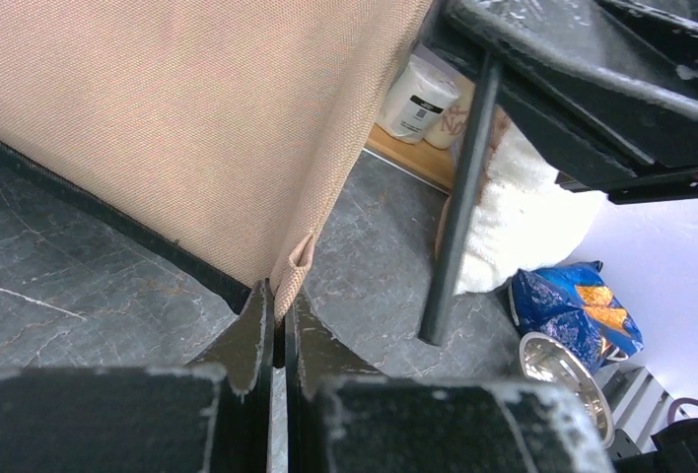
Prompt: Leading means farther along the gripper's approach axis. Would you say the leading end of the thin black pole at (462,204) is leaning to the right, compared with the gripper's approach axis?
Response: yes

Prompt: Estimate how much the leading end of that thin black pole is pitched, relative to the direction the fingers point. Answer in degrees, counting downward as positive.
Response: -32

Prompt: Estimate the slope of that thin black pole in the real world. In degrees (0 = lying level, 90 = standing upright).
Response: 36°

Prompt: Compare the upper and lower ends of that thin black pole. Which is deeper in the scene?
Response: upper

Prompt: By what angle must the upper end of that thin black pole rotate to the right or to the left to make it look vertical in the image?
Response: turn it 12° left

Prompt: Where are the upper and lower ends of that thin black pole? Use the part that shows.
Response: (495,52) and (431,344)

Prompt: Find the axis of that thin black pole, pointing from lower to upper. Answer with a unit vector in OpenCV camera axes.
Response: [0.24, -0.96, 0.17]

